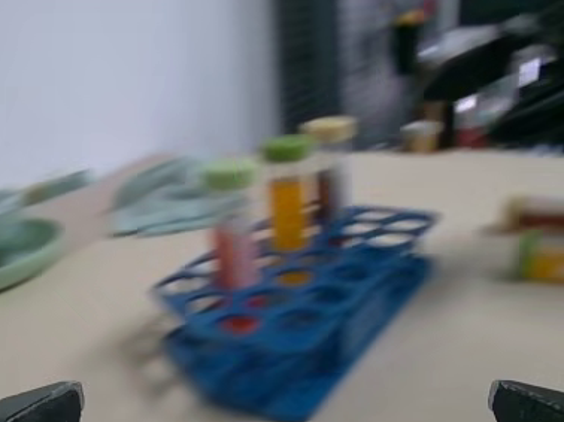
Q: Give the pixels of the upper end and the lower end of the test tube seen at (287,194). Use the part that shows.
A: (286,136) and (289,251)
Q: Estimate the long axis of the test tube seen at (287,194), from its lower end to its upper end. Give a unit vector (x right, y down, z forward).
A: [-0.04, -0.94, -0.35]
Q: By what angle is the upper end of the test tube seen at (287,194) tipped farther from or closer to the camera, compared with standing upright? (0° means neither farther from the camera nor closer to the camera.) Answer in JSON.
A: {"direction": "closer", "degrees": 4}
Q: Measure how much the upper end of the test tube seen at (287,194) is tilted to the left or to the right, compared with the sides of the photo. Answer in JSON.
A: {"direction": "left", "degrees": 1}
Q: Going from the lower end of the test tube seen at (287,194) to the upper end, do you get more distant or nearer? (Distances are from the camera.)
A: nearer
